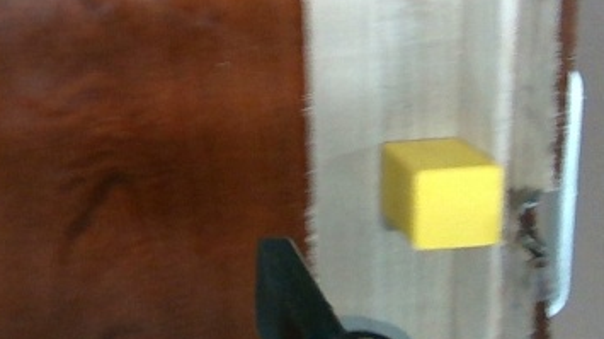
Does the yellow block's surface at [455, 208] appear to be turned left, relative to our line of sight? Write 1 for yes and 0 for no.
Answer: 0
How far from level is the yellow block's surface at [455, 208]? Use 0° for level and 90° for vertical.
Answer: 6 deg
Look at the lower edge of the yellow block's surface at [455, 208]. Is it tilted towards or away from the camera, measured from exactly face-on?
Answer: away from the camera
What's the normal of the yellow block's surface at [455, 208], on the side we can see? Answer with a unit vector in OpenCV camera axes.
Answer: [0.16, 0.37, -0.92]
